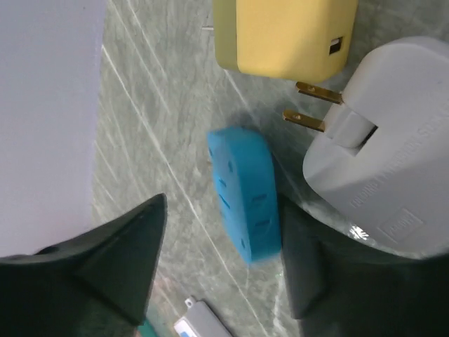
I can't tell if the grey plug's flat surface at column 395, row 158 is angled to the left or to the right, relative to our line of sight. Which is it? To the left.
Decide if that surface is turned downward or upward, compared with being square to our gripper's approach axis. Upward.
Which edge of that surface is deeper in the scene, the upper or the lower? The lower edge.
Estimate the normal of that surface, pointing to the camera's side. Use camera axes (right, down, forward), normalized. [-0.70, 0.41, -0.58]
